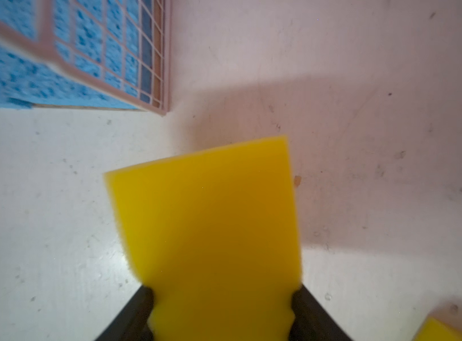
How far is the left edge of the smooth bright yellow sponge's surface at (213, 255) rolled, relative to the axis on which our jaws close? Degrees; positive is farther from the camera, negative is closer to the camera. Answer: 2
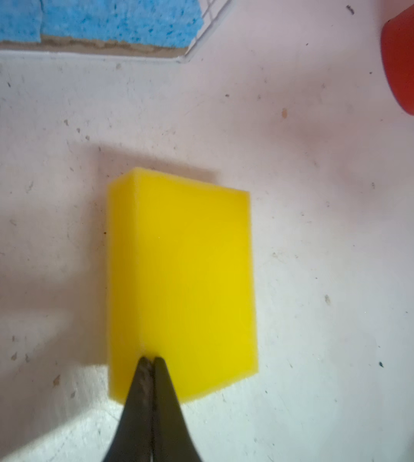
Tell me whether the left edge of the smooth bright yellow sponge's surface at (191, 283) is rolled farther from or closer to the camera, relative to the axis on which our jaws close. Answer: closer
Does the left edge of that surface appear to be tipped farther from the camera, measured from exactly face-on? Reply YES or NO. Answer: NO
